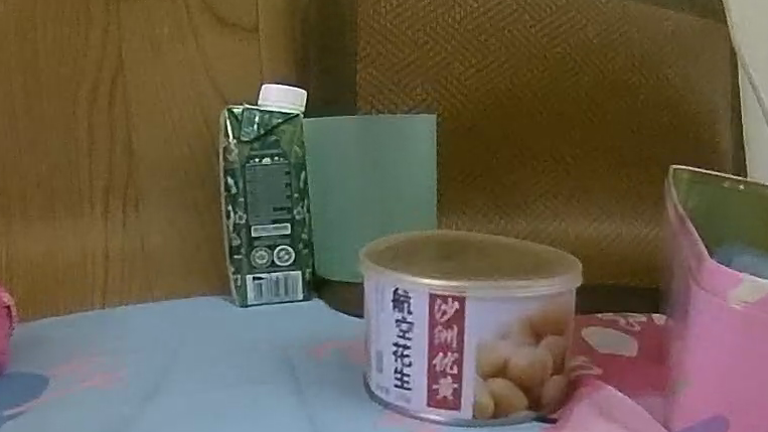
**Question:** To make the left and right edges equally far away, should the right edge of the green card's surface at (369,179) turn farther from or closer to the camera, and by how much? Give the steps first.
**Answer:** Normal (right, down, forward): [0.22, 0.03, -0.98]
Result: turn it closer to the camera by 12°

